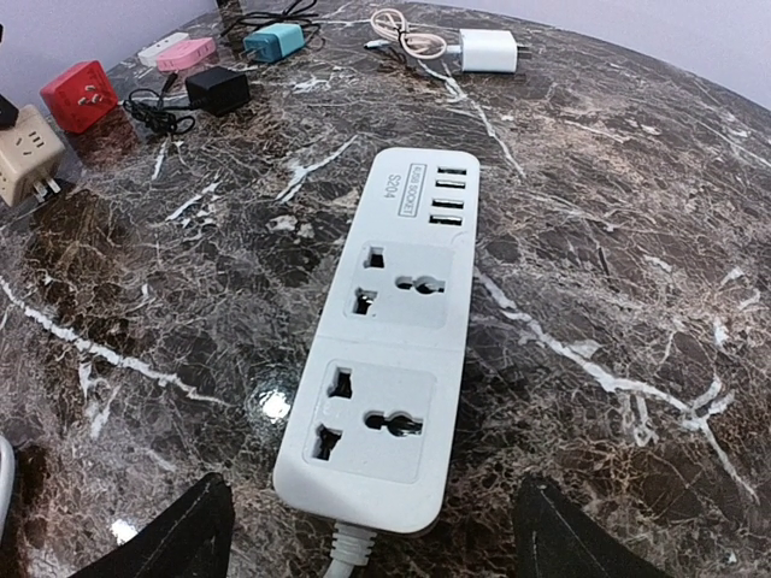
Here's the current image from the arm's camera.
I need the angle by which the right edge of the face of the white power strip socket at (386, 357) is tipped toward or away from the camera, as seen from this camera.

toward by 6°

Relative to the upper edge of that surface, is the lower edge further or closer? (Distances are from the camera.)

closer

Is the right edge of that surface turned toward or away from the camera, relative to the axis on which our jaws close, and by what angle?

toward by 6°

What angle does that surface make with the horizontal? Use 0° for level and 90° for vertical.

1°

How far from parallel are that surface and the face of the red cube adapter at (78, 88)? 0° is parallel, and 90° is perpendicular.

89°

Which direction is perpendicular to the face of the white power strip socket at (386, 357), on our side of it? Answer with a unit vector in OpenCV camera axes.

x=-0.10, y=-0.58, z=-0.81

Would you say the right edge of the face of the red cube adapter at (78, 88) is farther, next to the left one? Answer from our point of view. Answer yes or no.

yes

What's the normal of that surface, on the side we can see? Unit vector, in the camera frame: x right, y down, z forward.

x=0.87, y=0.34, z=-0.36

